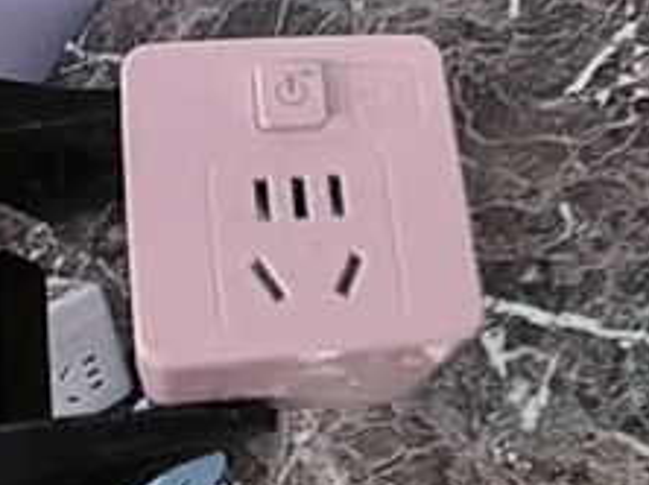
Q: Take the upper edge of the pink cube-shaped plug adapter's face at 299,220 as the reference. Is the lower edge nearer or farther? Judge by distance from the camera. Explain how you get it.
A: Normal (right, down, forward): x=0.13, y=-0.31, z=-0.94
Result: Nearer
